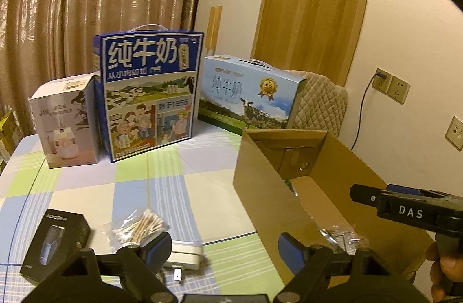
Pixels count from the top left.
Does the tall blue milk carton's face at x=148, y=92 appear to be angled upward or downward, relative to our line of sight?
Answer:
down
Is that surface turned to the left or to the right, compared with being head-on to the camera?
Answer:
right
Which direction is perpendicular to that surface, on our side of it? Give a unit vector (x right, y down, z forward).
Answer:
x=0.65, y=0.50, z=-0.57
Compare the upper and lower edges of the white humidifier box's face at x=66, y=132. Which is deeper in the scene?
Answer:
lower
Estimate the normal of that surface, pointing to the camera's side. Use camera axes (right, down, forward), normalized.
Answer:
x=0.33, y=0.56, z=-0.76
